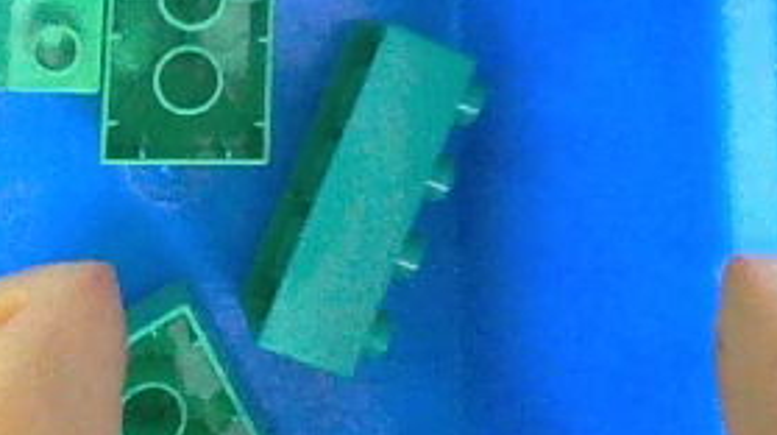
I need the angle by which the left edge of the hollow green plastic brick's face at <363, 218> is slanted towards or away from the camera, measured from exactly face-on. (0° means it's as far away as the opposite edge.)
13 degrees towards
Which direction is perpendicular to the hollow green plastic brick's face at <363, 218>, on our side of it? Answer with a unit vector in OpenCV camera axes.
(0.25, 0.18, -0.95)
